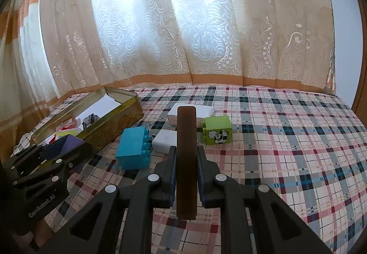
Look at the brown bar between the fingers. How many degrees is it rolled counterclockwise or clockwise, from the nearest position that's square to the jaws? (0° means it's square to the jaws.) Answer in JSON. {"direction": "none", "degrees": 0}
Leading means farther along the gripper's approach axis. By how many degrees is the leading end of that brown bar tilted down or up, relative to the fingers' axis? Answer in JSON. {"direction": "up", "degrees": 53}
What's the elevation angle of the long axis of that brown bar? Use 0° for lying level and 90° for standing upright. 33°.
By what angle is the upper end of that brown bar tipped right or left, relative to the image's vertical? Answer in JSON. {"direction": "none", "degrees": 0}
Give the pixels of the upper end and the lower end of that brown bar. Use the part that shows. column 187, row 106 and column 186, row 219
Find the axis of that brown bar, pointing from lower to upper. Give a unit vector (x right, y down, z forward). [0.01, -0.95, 0.30]
